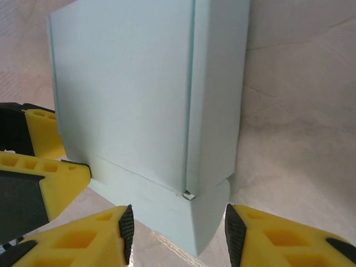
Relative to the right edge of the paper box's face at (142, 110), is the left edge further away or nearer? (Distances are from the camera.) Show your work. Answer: Normal (right, down, forward): x=-0.65, y=0.17, z=-0.74
Result: Further away.
